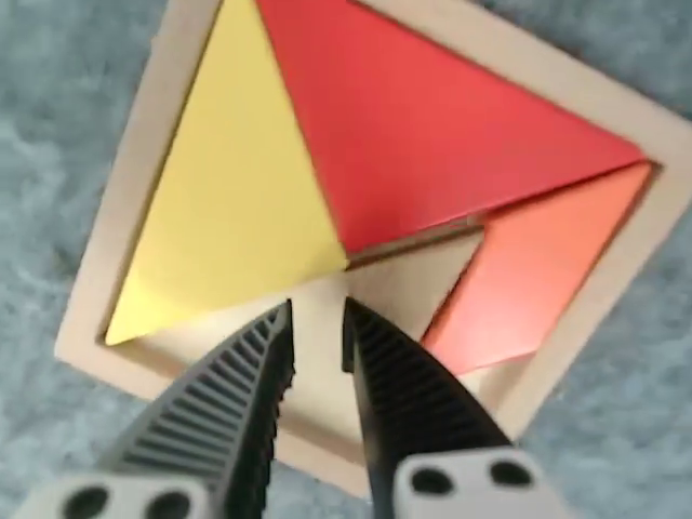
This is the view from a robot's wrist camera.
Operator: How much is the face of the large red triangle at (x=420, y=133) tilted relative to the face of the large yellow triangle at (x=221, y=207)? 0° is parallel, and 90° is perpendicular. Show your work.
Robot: Normal (right, down, forward): x=-0.07, y=0.35, z=-0.94
Other normal: x=-0.07, y=0.36, z=-0.93
Result: 1°
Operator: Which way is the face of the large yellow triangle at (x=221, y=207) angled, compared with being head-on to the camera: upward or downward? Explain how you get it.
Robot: Normal (right, down, forward): x=-0.07, y=0.36, z=-0.93
Result: down
